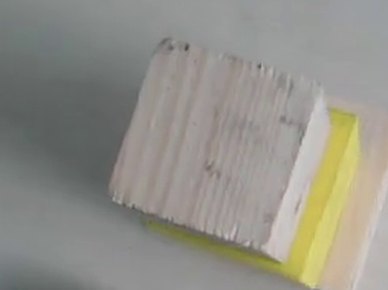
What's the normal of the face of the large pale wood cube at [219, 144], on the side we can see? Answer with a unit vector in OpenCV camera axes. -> [-0.25, -0.18, -0.95]
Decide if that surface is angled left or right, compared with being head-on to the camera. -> left
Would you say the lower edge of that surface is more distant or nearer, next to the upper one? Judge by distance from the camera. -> nearer
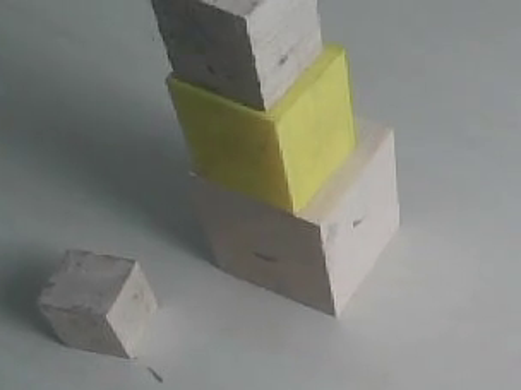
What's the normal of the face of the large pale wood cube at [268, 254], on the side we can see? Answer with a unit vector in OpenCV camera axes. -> [-0.55, 0.65, -0.51]
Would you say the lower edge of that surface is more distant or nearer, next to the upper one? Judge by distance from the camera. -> more distant
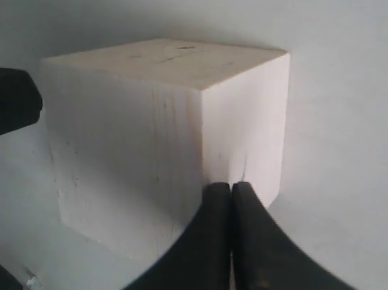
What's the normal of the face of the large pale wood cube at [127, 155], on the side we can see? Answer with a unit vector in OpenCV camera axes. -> [-0.57, 0.31, -0.76]
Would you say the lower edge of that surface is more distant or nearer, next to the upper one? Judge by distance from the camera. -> more distant
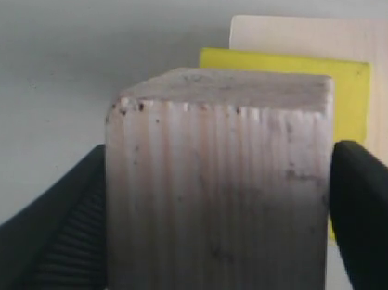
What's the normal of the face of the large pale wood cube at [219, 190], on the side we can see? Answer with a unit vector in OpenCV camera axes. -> [-0.26, 0.34, -0.91]
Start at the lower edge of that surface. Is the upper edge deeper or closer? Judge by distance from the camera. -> closer
